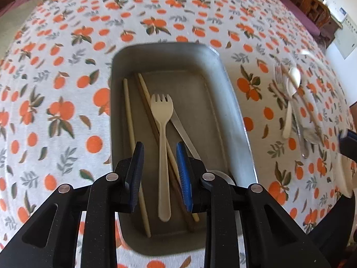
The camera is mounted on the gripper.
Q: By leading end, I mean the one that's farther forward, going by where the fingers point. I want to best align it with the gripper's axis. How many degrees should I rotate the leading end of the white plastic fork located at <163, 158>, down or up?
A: turn it 60° down
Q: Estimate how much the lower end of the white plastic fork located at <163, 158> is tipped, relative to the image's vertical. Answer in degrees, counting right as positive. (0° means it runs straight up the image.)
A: 2
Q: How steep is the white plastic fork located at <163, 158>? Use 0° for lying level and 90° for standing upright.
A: 11°
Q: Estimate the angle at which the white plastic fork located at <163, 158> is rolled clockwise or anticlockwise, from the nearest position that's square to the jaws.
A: 2° anticlockwise
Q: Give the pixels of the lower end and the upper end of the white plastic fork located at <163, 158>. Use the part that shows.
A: <164, 221> and <161, 94>
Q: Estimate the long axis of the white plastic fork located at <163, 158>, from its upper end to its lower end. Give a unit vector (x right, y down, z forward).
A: x=0.04, y=1.00, z=-0.08
